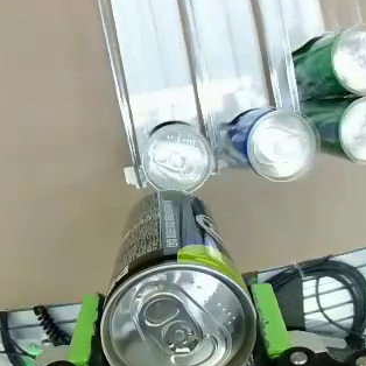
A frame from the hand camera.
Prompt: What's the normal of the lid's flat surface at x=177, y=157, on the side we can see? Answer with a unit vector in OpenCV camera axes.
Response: x=0.08, y=0.20, z=-0.98

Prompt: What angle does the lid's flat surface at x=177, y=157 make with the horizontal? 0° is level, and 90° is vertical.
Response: 0°

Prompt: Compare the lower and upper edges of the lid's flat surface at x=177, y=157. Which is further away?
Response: Lower

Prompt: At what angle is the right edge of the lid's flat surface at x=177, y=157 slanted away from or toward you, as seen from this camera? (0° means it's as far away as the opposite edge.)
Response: 4° away

